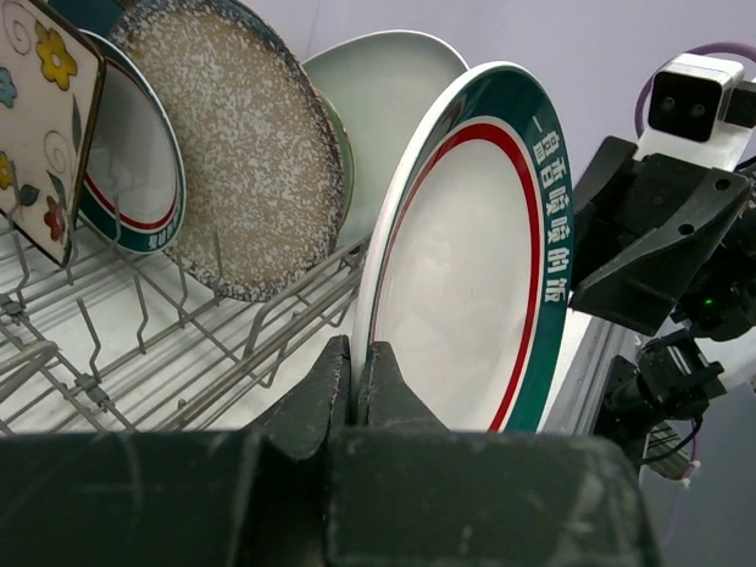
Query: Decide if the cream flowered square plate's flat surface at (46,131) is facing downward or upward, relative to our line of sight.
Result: down
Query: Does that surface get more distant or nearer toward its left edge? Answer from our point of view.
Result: more distant
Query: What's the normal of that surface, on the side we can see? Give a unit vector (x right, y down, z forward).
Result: x=-0.47, y=0.27, z=-0.84
